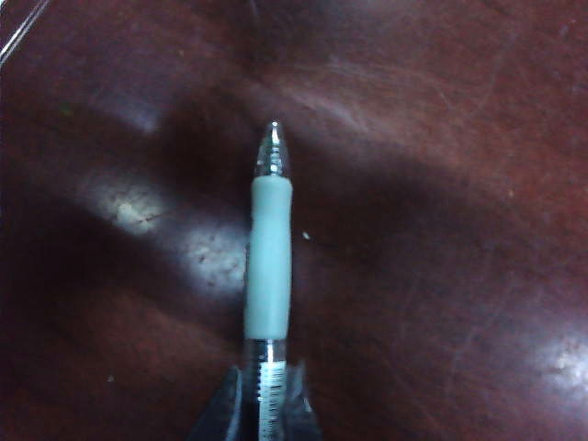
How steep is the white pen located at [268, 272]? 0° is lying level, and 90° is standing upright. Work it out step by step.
Ends: upper [273, 121]; lower [262, 440]
Axis, lower to upper (right, down, forward): [0.02, -0.98, 0.20]
Up: [0.00, -0.20, -0.98]
Result: 0°

